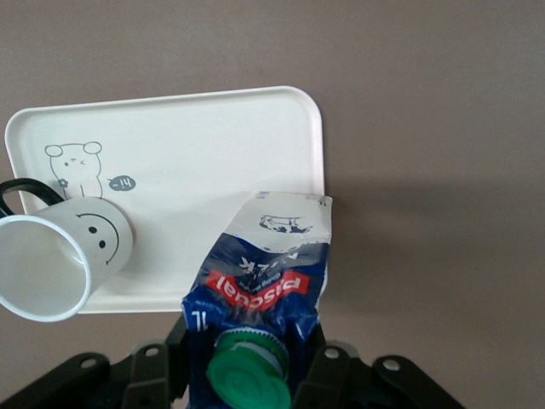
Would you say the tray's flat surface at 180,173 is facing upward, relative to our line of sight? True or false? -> false
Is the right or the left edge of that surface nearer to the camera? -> right
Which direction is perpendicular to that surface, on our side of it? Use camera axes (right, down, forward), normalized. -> x=-0.07, y=0.25, z=-0.97
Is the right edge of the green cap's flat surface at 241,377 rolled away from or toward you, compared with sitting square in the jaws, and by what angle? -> 14° toward
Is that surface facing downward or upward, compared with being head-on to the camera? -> down
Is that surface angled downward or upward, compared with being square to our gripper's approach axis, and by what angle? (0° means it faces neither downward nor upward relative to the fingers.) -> 9° down
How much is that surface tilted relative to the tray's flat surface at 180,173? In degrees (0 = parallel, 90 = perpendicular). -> 9°
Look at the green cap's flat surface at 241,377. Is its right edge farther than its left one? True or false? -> false
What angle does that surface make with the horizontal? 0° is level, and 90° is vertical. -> 10°
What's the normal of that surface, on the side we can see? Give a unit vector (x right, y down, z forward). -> x=-0.23, y=0.25, z=-0.94
